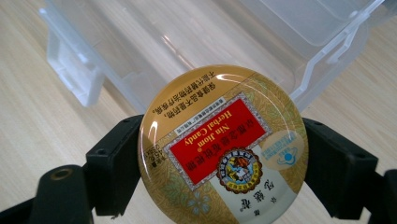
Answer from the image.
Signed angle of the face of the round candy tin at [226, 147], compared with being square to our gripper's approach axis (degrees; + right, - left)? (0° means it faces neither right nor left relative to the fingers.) -1
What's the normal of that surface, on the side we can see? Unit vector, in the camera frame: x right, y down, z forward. (0.00, -0.14, -0.99)
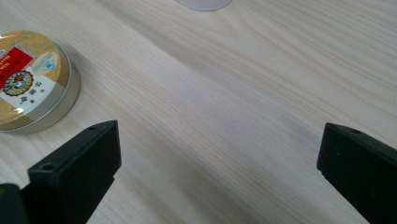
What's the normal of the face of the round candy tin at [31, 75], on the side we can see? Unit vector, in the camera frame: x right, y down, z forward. (0.00, -0.34, -0.94)
